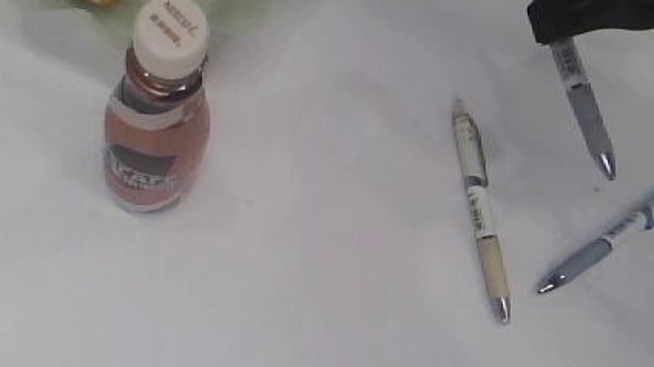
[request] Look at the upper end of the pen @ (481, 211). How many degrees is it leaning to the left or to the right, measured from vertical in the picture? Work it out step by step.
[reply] Ends: upper (459, 98); lower (503, 323)
Result: To the left by 11°
